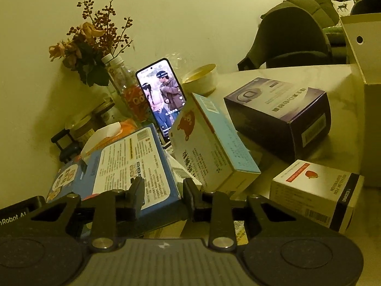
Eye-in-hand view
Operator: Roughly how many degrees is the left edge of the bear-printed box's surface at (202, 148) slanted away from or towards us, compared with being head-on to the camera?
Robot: away from us by 52°
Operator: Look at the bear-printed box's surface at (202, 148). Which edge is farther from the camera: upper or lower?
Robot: the upper edge
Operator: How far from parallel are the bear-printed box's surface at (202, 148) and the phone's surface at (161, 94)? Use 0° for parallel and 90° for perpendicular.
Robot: 57°
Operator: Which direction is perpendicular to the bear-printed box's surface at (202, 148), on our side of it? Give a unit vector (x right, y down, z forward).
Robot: (-0.80, -0.23, -0.56)
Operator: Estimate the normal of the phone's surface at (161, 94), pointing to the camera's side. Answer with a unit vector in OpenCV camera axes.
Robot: (-0.05, 0.17, -0.98)
